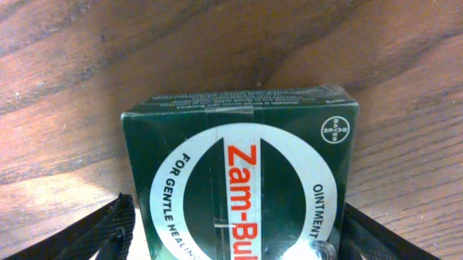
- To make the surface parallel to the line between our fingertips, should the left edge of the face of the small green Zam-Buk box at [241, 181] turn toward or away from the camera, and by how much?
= Turn it toward the camera by 2°.
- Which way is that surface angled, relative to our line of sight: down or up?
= Down.
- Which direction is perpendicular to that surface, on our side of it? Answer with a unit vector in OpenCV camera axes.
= [-0.03, 0.32, -0.95]
